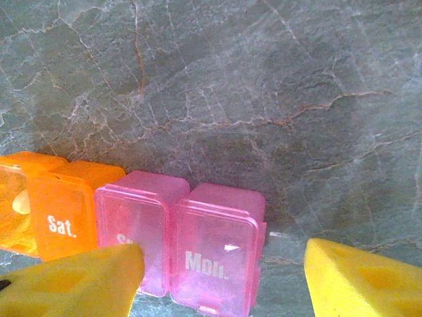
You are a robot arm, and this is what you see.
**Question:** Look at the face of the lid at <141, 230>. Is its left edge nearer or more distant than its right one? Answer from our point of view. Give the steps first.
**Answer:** Normal (right, down, forward): (-0.29, 0.29, -0.91)
Result: More distant

